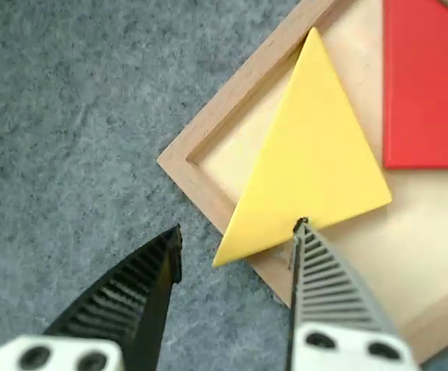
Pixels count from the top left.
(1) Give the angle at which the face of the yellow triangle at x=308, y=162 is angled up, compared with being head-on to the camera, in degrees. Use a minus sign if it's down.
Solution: 6
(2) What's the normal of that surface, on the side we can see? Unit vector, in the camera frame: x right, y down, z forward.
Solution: x=-0.14, y=-0.04, z=-0.99
